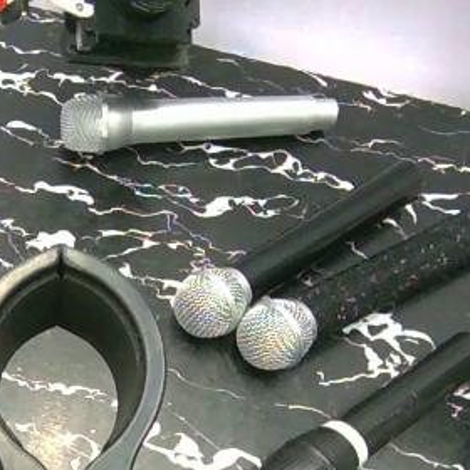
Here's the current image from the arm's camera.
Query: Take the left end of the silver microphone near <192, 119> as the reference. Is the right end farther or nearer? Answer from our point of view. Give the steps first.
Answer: Ends: right <337, 112>; left <60, 126>
Axis, left to right (right, down, forward): x=0.90, y=-0.03, z=0.44
Result: farther
